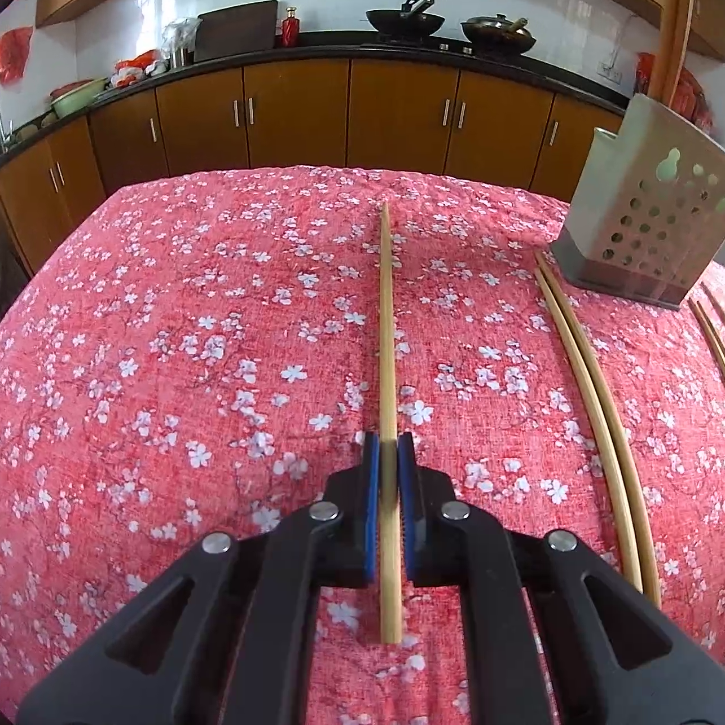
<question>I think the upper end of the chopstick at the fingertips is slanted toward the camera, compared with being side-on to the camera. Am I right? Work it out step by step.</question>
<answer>Ends: upper [384, 202]; lower [391, 643]
Axis, lower to upper (right, down, forward): x=0.03, y=-0.78, z=0.62
Result: no</answer>
